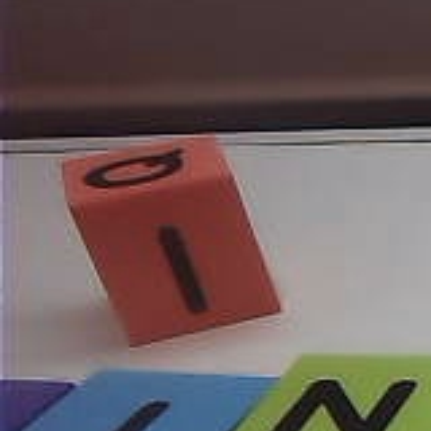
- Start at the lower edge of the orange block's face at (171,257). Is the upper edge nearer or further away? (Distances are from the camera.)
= Nearer.
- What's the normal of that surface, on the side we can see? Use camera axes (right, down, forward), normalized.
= x=0.06, y=0.32, z=-0.95
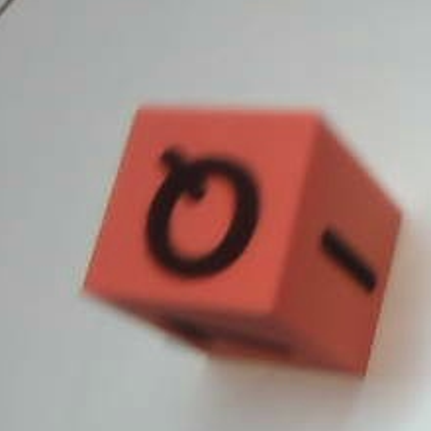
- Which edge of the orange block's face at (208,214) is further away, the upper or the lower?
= Upper.
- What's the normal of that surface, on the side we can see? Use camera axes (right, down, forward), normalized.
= x=-0.52, y=-0.42, z=-0.75
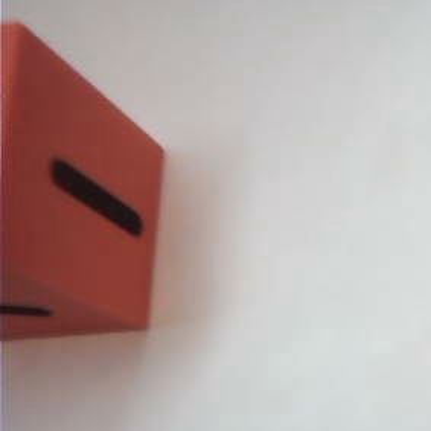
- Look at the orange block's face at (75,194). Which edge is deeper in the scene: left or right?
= Right.
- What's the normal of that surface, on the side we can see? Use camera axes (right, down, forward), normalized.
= x=0.88, y=-0.09, z=-0.46
